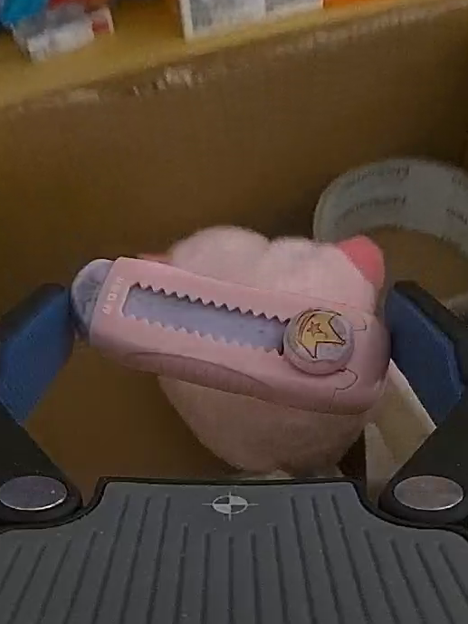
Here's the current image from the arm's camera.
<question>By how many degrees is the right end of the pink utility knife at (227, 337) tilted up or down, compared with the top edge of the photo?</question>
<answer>down by 14 degrees</answer>
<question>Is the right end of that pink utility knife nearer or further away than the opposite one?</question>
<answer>nearer</answer>
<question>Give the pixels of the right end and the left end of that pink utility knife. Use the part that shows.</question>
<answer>(386, 373) and (69, 293)</answer>
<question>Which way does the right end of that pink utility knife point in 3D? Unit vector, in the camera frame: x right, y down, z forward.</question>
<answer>x=0.96, y=0.24, z=-0.17</answer>
